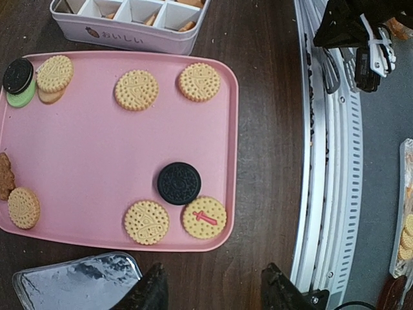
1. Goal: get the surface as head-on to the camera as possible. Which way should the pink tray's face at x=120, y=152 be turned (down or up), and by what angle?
turn it down by 6°
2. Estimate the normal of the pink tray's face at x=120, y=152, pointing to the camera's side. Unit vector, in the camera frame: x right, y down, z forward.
(0.20, -0.09, -0.98)
